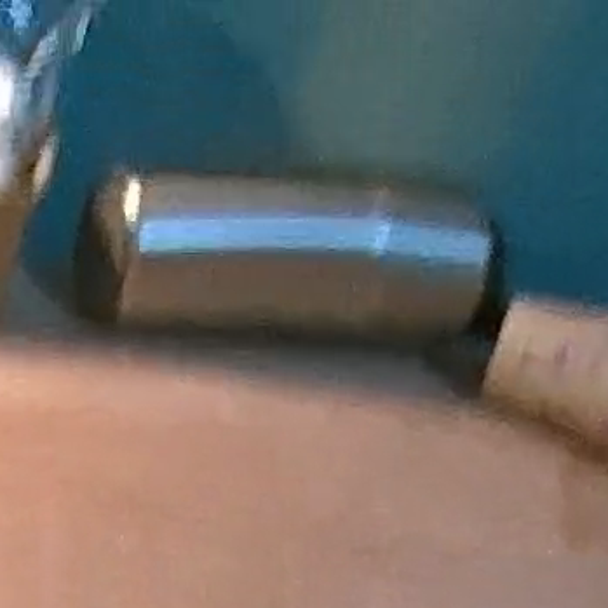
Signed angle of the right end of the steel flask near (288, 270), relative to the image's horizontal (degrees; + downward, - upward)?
0
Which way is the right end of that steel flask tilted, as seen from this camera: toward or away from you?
away
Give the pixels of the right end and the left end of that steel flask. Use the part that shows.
(498, 282) and (79, 279)
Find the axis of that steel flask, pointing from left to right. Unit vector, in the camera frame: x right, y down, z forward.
(0.92, 0.01, 0.39)
